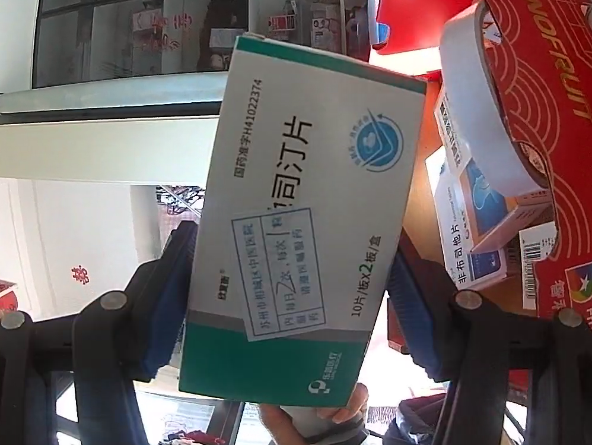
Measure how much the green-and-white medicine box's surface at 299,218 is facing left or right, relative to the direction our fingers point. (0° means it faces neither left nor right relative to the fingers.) right by 6°
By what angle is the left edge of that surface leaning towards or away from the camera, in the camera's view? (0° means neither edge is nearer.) towards the camera by 7°
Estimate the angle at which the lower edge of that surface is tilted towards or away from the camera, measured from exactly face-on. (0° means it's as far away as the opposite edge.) away from the camera by 8°
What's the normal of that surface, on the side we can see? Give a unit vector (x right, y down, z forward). (0.12, 0.15, -0.98)
